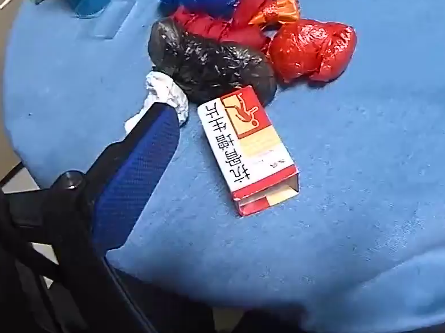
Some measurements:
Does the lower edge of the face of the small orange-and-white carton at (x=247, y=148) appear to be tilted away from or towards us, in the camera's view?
towards
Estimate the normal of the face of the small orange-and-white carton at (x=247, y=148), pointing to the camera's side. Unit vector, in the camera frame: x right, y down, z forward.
[-0.23, -0.34, -0.91]
